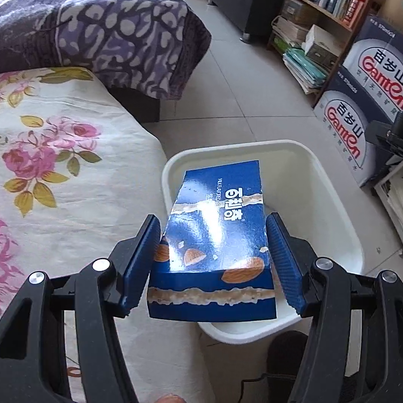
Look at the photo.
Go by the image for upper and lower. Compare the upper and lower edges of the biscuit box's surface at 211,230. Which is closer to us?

Lower.

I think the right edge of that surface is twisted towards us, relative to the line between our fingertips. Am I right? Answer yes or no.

Yes.

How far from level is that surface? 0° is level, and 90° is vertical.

33 degrees.

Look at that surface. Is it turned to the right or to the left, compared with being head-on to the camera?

Left.

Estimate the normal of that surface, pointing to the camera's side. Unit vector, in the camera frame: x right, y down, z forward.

(-0.24, -0.74, -0.63)

